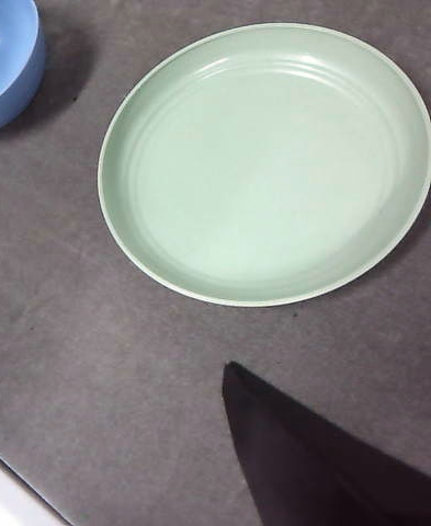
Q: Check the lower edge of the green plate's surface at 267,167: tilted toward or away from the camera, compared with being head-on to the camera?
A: toward the camera
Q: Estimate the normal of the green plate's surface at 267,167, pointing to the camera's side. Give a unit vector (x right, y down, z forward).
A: (-0.09, -0.31, -0.95)
